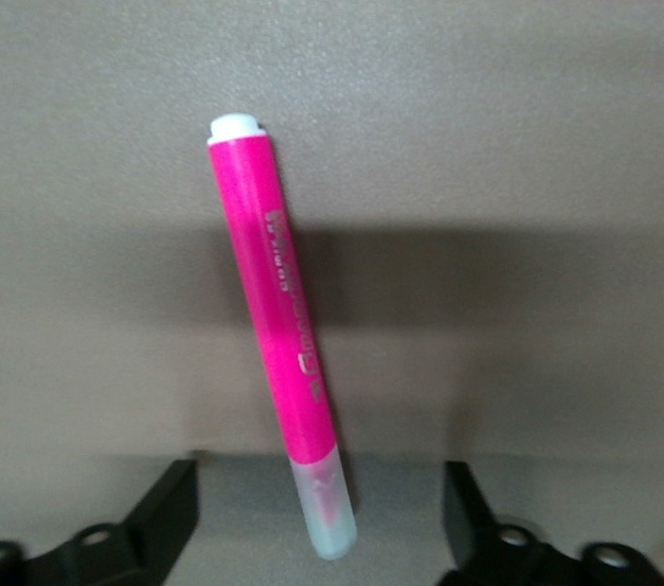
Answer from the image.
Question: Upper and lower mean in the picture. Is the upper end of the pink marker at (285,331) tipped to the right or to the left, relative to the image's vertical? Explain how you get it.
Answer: Ends: upper (235,112); lower (337,557)
Result: To the left

